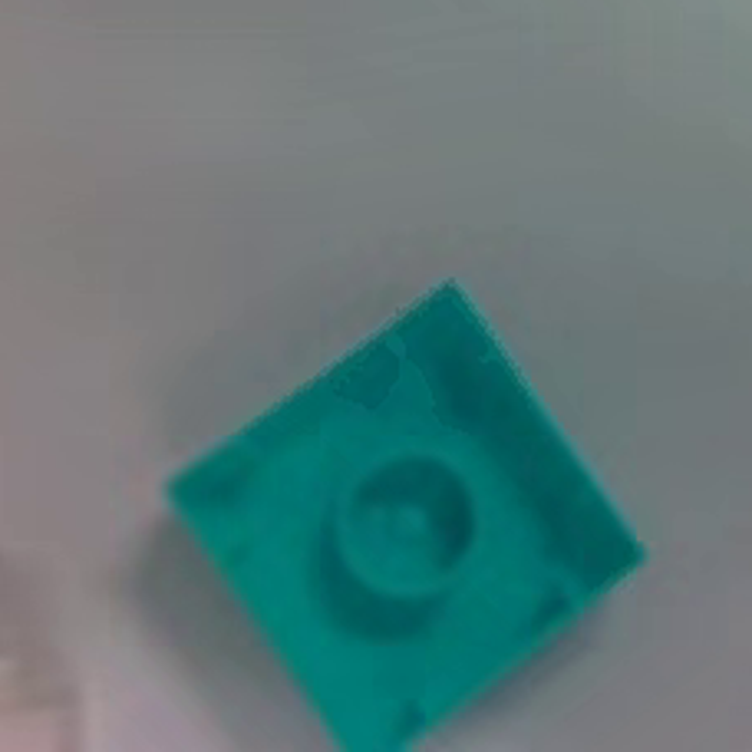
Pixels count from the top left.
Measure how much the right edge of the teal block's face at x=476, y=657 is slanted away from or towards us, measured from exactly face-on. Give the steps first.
Normal (right, down, forward): x=0.02, y=-0.06, z=-1.00
Result: away by 4 degrees
